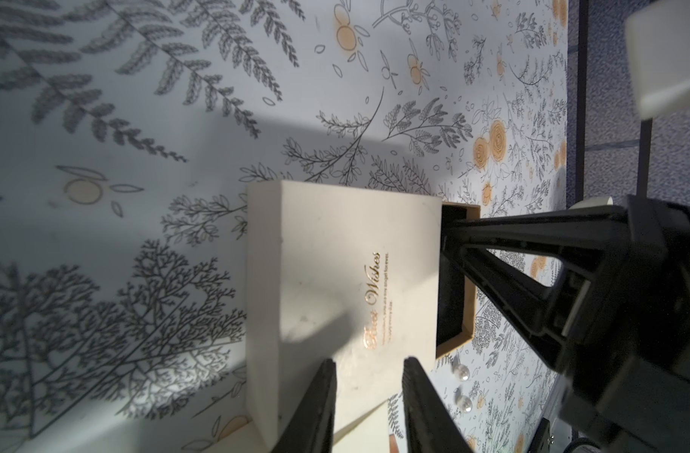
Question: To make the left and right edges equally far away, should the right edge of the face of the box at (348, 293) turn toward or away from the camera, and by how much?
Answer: Turn it 38° toward the camera

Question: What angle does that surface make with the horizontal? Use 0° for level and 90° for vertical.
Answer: 1°

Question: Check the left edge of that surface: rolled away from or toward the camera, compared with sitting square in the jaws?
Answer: Toward the camera

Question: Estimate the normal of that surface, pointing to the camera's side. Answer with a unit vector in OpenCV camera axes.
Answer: (0.58, 0.05, -0.81)

